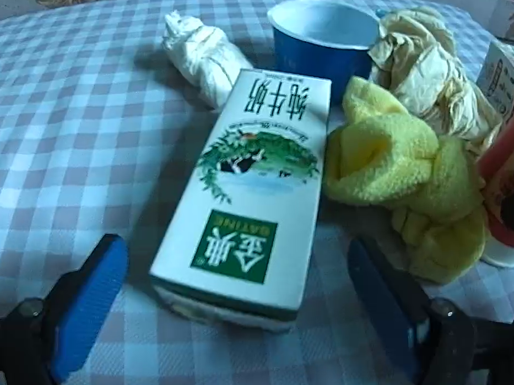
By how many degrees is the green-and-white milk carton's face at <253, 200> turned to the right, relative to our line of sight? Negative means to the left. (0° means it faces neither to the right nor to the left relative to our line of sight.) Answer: 2
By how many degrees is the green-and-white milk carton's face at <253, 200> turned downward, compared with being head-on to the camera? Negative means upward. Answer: -34
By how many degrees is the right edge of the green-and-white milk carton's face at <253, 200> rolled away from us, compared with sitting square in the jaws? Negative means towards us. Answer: -2
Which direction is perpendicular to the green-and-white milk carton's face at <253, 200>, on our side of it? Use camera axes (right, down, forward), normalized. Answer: (0.03, -0.58, -0.81)
